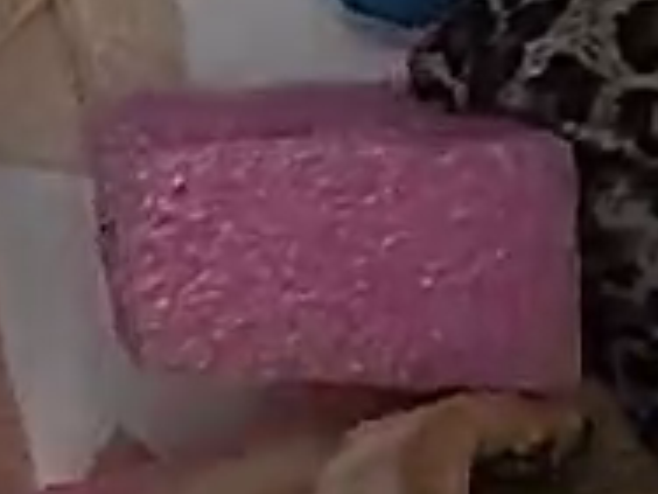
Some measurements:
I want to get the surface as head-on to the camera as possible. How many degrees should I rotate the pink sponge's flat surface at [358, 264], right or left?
Turn it left by 7 deg.
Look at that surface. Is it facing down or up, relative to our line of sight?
Down.
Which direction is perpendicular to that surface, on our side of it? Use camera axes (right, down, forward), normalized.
x=0.11, y=0.18, z=-0.98
